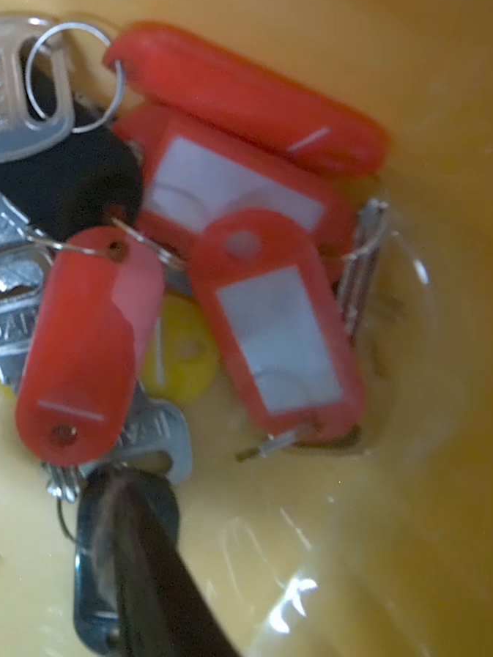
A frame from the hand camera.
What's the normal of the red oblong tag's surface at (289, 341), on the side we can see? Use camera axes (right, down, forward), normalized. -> [0.32, 0.41, -0.86]
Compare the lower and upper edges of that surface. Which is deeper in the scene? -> The lower edge
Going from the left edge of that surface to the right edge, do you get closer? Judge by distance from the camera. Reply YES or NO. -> NO
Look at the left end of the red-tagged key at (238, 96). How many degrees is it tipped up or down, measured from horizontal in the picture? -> 25 deg up
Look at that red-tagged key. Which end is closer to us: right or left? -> The left end
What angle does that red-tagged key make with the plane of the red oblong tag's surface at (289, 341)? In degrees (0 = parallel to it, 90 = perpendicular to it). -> 4 deg
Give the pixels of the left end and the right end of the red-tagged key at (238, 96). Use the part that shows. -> (111, 38) and (383, 163)
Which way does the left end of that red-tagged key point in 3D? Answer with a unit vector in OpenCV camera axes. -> [-0.84, -0.36, -0.40]
